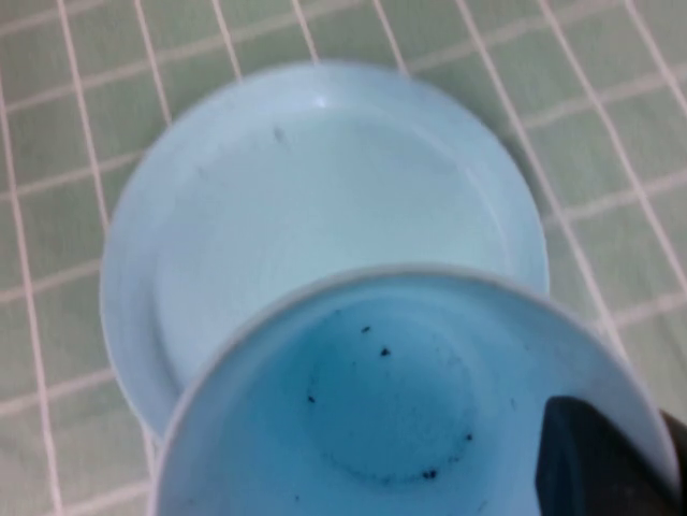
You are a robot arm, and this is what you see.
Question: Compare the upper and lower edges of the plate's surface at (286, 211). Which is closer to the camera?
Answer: lower

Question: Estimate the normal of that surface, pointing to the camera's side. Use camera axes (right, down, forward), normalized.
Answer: (-0.02, -0.34, -0.94)

